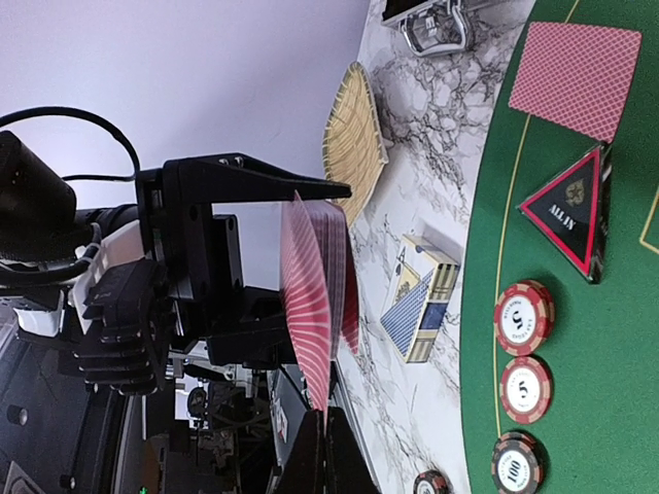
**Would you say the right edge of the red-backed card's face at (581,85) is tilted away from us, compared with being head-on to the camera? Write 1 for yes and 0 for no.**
0

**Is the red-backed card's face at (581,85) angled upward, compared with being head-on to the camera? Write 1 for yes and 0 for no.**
1

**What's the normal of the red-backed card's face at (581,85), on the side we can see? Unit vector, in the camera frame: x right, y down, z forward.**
x=-0.95, y=-0.09, z=-0.29

